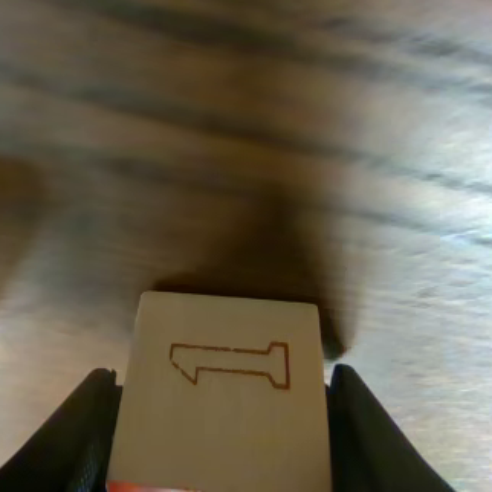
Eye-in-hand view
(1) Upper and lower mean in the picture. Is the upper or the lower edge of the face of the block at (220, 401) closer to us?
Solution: the lower edge
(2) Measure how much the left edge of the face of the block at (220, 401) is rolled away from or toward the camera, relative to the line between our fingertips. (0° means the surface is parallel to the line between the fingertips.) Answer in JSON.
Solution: {"direction": "none", "degrees": 0}
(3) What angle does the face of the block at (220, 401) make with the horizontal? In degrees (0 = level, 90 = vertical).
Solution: 82 deg
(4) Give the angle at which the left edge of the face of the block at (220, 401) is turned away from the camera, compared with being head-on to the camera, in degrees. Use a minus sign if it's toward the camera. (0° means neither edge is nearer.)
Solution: -3
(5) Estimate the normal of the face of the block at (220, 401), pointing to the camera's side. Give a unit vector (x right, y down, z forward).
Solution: [0.09, -0.53, -0.84]
